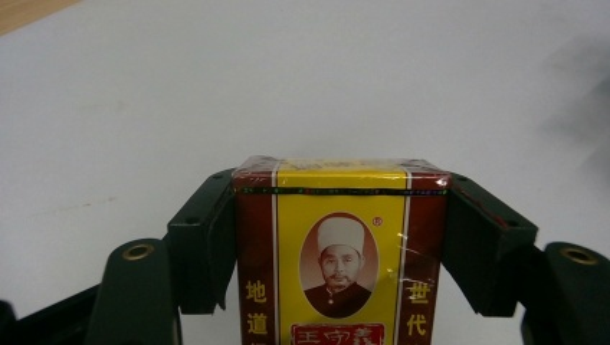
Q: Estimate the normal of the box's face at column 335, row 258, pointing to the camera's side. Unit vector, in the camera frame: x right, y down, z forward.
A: (0.01, 0.25, -0.97)
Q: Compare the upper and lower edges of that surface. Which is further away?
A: Lower
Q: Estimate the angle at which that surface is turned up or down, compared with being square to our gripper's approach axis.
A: Up by 3 deg
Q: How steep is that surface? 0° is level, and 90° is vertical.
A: 40 deg
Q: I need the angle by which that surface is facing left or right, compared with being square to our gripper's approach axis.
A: 0 deg
